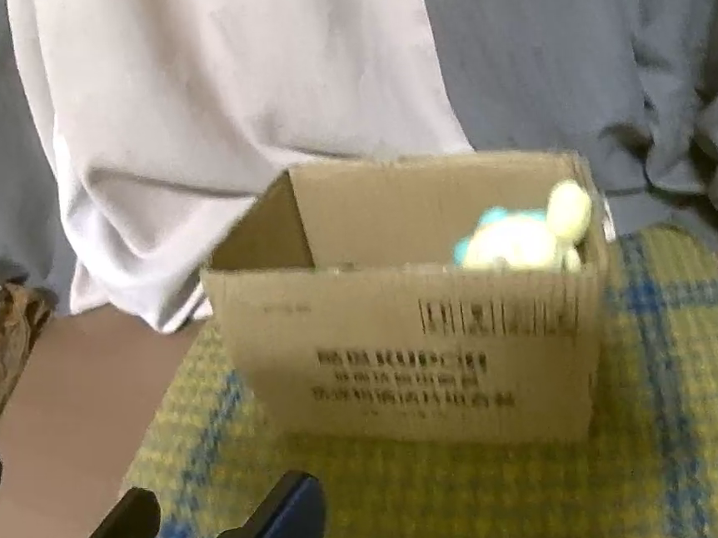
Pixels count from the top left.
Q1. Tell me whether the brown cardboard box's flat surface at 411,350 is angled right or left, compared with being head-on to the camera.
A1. Left

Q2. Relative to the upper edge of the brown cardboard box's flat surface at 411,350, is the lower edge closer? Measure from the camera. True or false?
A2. False

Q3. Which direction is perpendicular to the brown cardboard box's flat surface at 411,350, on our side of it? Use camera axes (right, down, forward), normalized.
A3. x=-0.28, y=0.60, z=-0.75

